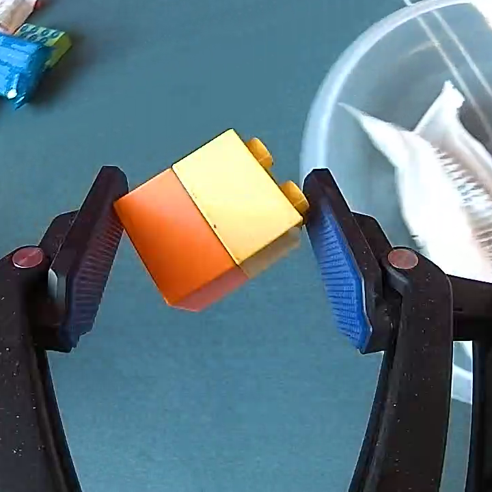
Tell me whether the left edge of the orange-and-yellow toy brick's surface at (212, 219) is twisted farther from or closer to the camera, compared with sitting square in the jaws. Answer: farther
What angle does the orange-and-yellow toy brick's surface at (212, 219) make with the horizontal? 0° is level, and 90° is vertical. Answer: 14 degrees
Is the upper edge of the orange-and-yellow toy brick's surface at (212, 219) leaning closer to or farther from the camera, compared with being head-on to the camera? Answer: farther
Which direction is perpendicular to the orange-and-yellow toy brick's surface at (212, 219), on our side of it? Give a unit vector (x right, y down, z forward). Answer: x=-0.10, y=-0.14, z=-0.99
